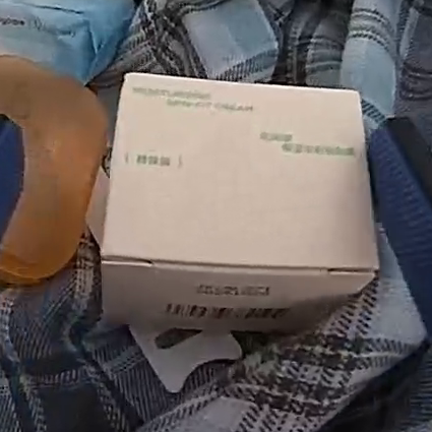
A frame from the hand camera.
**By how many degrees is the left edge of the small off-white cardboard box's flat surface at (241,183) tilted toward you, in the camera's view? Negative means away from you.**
6

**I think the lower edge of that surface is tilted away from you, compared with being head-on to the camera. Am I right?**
no

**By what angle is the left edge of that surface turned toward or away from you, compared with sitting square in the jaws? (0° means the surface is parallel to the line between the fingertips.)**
1 degree toward

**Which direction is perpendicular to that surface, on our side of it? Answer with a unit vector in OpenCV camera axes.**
(0.06, -0.35, -0.93)

